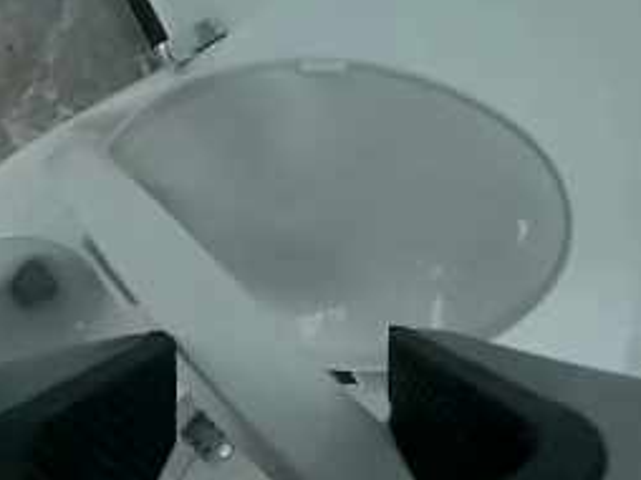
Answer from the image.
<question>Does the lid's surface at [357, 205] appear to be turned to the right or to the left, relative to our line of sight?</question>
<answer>To the left</answer>
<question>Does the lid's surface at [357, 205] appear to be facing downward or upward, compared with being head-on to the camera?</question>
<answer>Downward</answer>
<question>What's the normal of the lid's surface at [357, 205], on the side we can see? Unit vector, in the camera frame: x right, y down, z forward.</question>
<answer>(-0.34, 0.65, -0.68)</answer>
